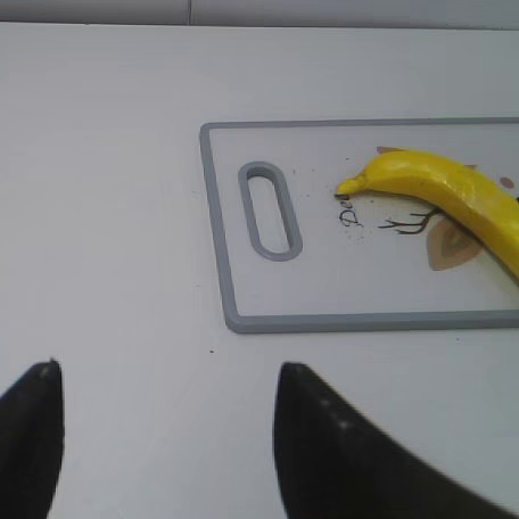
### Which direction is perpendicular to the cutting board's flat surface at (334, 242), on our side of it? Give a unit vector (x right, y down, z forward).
(0.15, -0.63, -0.76)

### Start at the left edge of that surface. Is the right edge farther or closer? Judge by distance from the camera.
farther

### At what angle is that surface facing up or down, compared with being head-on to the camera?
up by 43°

